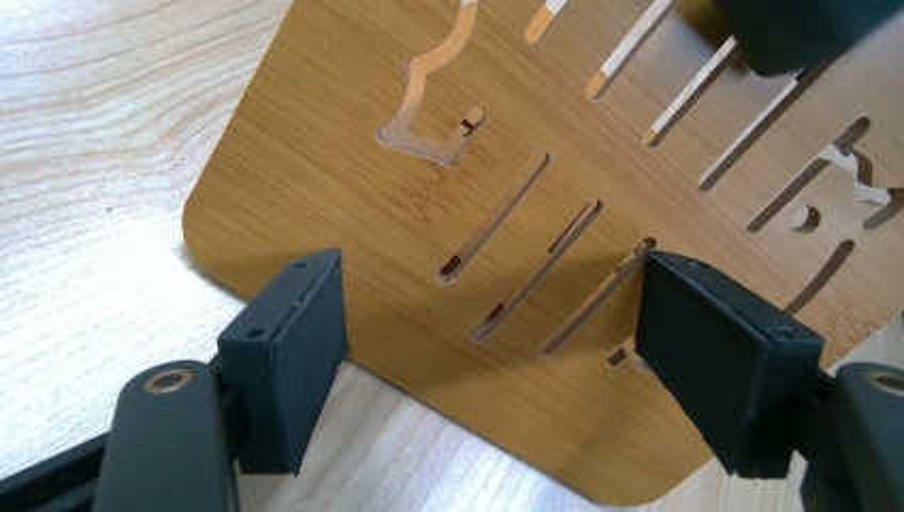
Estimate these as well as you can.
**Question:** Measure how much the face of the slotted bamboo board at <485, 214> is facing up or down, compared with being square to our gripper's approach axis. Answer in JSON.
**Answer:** {"direction": "down", "degrees": 2}

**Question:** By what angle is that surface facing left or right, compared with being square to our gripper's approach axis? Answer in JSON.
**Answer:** {"direction": "right", "degrees": 1}

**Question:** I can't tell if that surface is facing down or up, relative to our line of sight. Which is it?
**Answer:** Down.

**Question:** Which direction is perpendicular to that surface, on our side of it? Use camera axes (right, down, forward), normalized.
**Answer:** [0.01, 0.33, -0.94]

